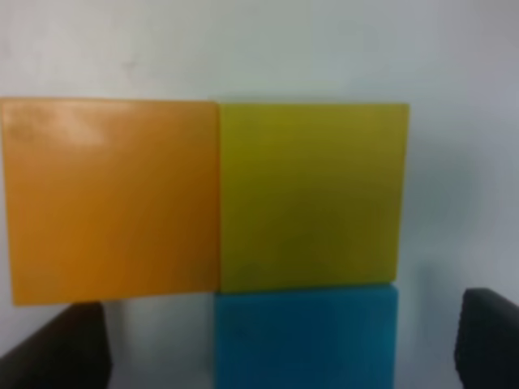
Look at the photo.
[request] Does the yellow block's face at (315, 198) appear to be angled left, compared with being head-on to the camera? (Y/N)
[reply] N
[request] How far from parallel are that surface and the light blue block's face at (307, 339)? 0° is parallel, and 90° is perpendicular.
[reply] 1°
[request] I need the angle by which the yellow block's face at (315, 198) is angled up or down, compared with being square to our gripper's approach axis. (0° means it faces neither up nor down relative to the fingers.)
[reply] 14° up
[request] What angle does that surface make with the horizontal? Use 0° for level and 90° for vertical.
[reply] 1°
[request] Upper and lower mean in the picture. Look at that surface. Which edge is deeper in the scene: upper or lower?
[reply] lower
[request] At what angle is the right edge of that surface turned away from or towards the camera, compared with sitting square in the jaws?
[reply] 9° away
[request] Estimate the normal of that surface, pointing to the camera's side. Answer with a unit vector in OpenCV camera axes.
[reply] (0.18, 0.15, -0.97)
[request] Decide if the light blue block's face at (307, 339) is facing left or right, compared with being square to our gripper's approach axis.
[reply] right
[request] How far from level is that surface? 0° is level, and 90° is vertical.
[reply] 2°
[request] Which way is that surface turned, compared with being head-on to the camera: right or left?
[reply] right
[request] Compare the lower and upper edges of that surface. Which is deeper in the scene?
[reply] lower
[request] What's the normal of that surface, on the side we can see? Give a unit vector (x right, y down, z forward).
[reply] (0.18, 0.16, -0.97)
